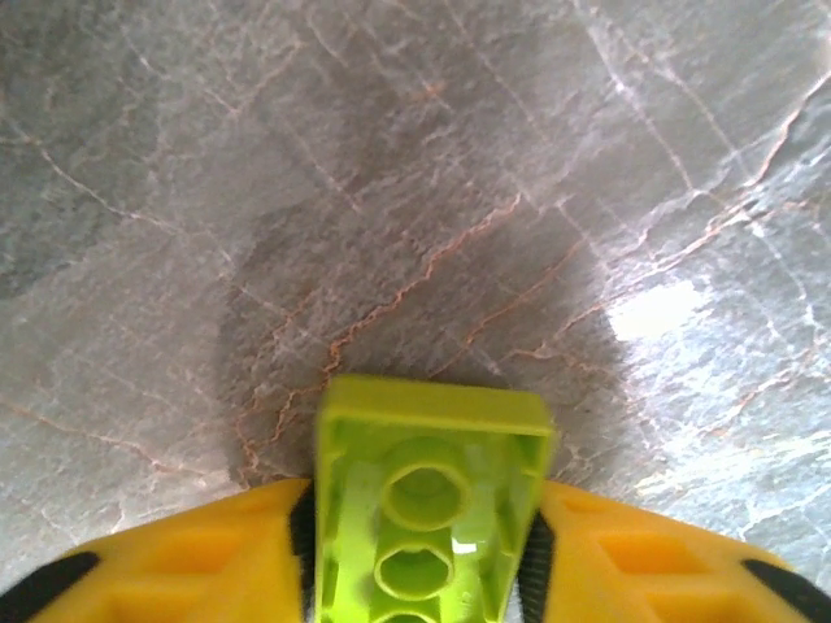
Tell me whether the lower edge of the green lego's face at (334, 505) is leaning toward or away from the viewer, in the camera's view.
away from the viewer
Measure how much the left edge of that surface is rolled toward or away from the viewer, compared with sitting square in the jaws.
0°
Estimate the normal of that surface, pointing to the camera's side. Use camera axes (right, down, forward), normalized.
(-0.01, 0.35, -0.94)
